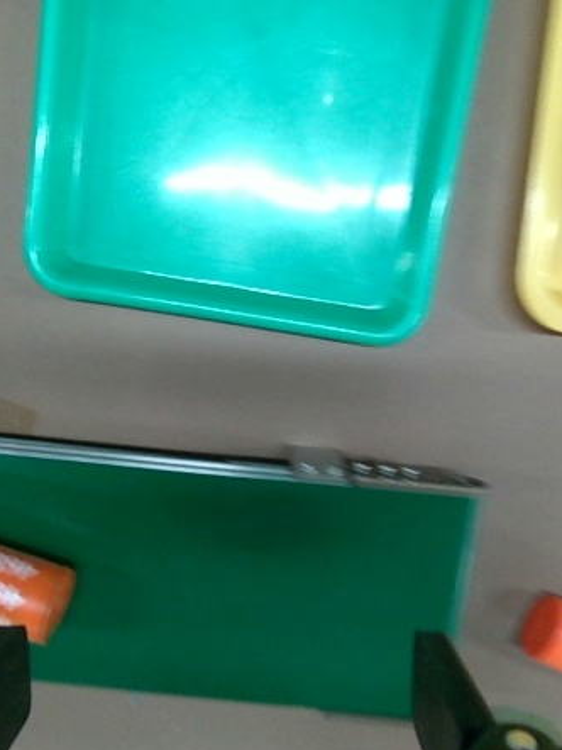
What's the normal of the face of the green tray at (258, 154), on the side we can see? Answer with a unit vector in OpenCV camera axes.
x=-0.01, y=0.16, z=-0.99
